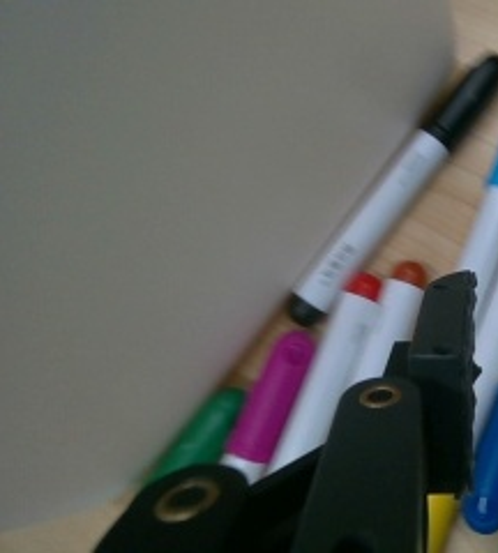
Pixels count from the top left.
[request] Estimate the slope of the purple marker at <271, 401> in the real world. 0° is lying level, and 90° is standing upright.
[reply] 0°.
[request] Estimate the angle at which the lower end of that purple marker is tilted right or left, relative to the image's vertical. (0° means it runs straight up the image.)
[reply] Left by 25°.
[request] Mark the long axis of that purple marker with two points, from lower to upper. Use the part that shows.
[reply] <236, 478> and <303, 330>
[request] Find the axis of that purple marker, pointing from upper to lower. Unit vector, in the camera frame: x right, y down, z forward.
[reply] x=-0.41, y=0.91, z=-0.06
